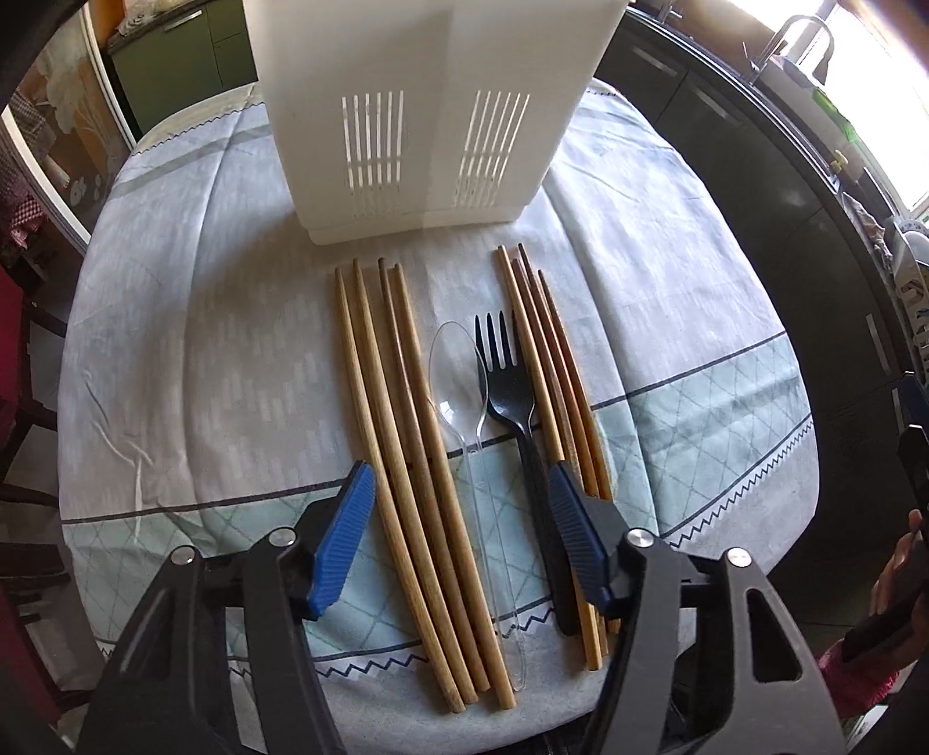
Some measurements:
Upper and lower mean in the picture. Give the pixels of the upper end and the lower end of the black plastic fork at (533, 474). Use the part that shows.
(486, 313) and (573, 634)
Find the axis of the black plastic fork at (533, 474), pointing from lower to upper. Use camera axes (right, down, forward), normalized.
(-0.25, -0.93, 0.26)
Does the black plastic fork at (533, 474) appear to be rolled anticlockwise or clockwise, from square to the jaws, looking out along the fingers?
anticlockwise
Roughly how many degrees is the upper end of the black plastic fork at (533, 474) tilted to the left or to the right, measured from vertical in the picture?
left by 15°
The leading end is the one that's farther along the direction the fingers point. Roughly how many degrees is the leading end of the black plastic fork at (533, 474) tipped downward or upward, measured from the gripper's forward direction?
up by 59°
